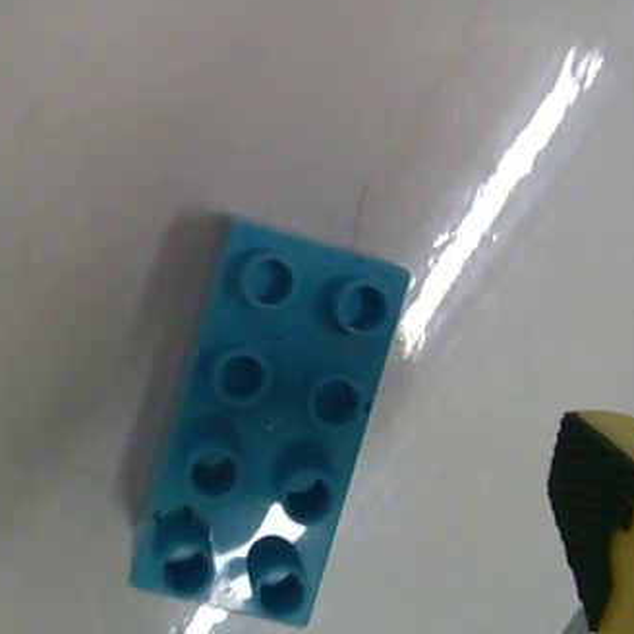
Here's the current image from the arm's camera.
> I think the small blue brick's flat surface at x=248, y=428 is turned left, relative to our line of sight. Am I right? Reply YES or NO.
NO
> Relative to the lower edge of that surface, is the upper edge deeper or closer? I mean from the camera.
Closer.
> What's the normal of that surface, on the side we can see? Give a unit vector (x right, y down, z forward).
(0.22, 0.19, -0.96)
